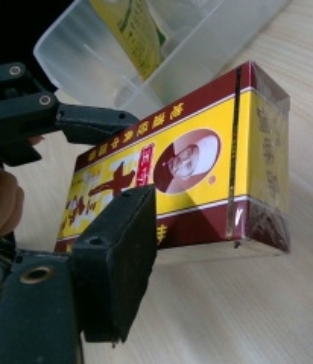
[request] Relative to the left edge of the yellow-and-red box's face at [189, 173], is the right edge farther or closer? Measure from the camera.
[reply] closer
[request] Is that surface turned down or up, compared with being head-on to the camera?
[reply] up
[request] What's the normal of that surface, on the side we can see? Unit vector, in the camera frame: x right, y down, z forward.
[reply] x=-0.76, y=-0.29, z=-0.59
